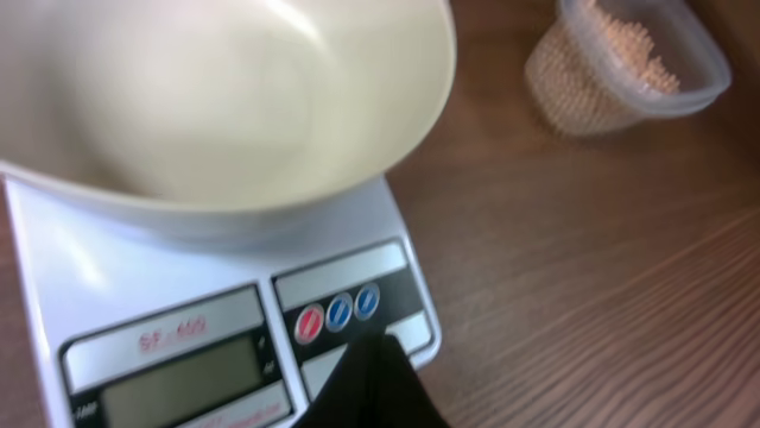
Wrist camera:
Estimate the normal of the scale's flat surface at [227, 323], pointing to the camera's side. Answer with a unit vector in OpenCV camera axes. [0.42, -0.27, -0.87]
